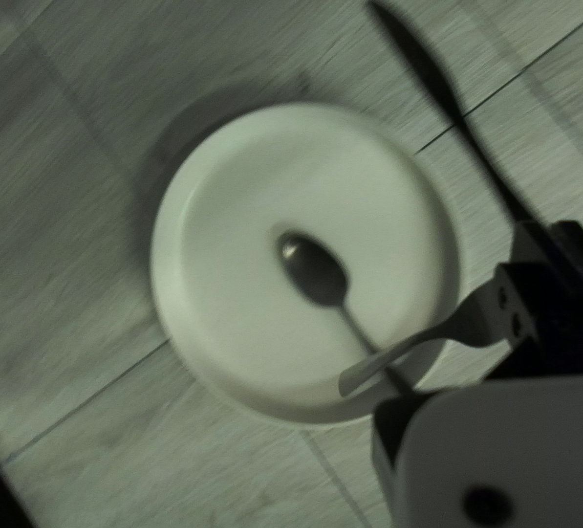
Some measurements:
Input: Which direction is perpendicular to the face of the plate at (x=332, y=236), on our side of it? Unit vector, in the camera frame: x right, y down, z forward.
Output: x=-0.31, y=0.06, z=-0.95
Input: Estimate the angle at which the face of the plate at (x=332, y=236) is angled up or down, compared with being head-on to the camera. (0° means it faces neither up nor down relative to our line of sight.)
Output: down by 1 degree
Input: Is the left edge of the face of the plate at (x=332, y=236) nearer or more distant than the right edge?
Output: more distant
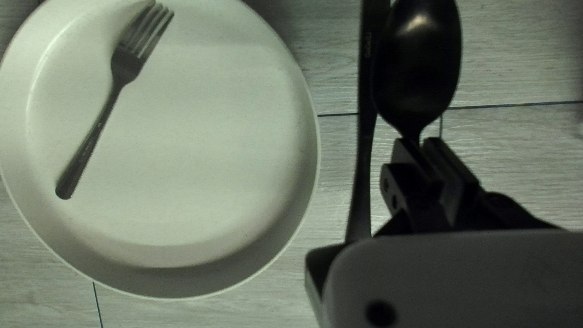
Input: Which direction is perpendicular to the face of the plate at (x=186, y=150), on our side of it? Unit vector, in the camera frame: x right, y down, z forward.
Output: x=-0.03, y=0.23, z=-0.97
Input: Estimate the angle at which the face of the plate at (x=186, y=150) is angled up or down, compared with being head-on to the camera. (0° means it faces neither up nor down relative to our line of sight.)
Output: down by 11 degrees
